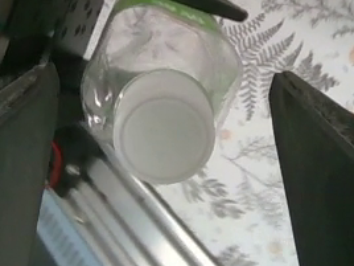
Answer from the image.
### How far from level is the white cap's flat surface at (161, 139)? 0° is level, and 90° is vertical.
48 degrees.

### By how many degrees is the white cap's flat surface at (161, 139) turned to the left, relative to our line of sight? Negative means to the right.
-3

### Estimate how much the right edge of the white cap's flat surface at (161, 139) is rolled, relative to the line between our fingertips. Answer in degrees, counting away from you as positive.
3

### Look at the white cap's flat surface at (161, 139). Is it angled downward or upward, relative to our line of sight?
Downward.

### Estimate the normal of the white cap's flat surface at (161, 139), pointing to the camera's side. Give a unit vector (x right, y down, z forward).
(0.07, 0.38, -0.92)

